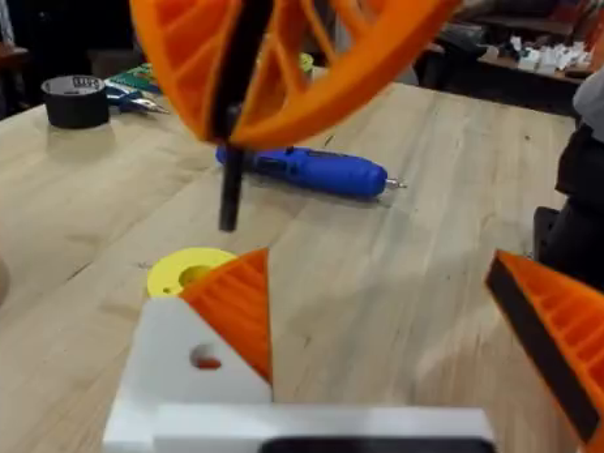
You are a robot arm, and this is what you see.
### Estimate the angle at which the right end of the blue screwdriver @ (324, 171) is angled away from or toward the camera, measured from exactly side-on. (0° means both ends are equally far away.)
Toward by 8°.

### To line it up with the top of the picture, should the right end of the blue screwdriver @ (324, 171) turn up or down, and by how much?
Turn it up by 10°.

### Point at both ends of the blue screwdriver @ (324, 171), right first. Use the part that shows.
(405, 186) and (245, 157)

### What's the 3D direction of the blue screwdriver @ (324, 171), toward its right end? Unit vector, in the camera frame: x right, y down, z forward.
[0.97, 0.20, -0.16]

